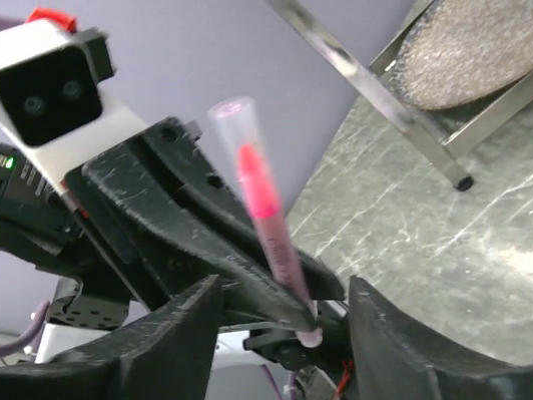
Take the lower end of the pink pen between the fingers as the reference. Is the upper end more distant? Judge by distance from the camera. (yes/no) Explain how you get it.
Ends: upper (x=229, y=101); lower (x=304, y=317)
Axis, lower to upper (right, down, forward): (-0.29, -0.84, -0.46)
Result: No
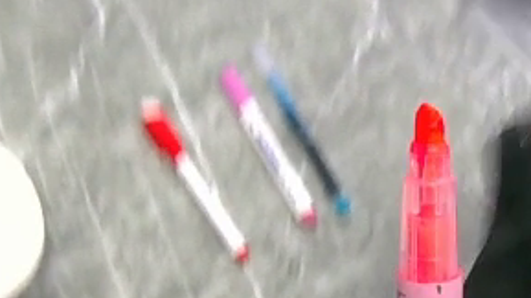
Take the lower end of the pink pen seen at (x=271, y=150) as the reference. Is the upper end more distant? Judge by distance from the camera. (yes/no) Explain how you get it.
Ends: upper (x=223, y=68); lower (x=314, y=226)
Axis, lower to upper (right, down, forward): (-0.43, -0.78, 0.46)
Result: Yes
